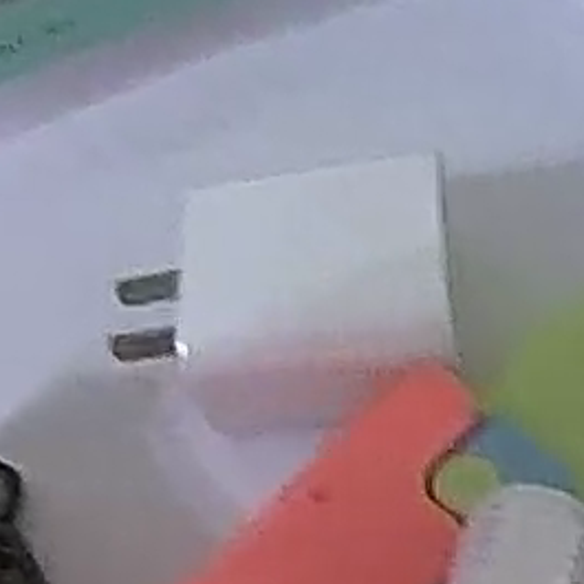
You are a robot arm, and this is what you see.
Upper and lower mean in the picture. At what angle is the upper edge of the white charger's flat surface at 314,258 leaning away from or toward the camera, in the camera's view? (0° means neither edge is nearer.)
Away by 40 deg
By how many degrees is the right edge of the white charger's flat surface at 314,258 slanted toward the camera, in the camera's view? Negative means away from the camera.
17
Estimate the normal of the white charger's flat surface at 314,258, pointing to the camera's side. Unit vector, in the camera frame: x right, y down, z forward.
[-0.25, -0.61, -0.76]
